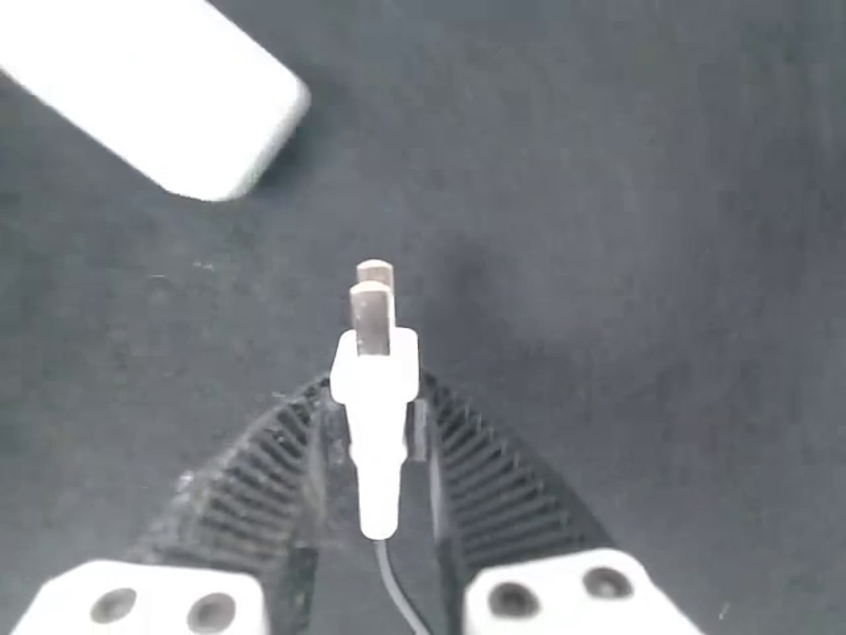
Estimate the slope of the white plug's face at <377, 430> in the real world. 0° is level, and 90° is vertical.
4 degrees
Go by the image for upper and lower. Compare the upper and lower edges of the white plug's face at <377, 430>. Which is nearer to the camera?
upper
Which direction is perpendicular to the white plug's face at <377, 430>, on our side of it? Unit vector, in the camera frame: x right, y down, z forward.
x=0.16, y=0.25, z=-0.95
